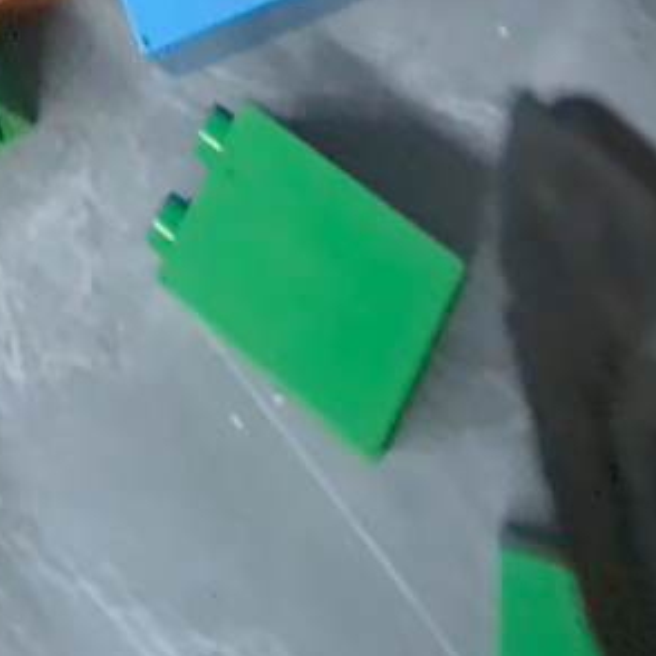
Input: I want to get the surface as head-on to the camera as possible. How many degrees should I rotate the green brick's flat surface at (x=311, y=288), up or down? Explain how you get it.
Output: Normal (right, down, forward): [-0.05, -0.02, -1.00]
Result: Turn it 2 degrees down
